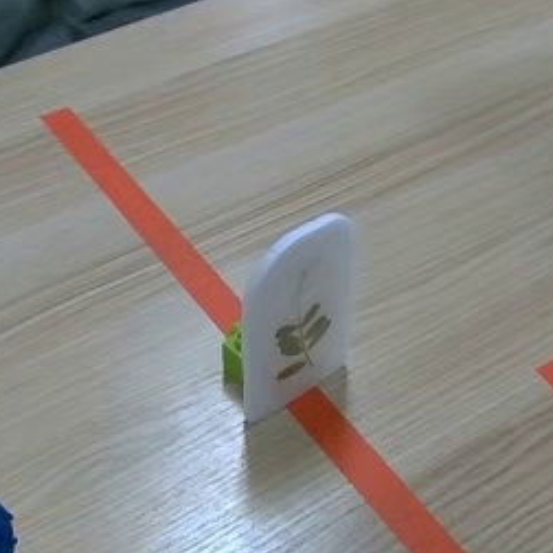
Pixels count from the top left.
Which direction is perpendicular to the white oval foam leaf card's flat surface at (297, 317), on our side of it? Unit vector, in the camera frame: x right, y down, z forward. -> x=0.63, y=0.51, z=-0.58
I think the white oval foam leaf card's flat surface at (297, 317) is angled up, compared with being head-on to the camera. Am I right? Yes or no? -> no
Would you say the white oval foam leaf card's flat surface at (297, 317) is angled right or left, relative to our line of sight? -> right
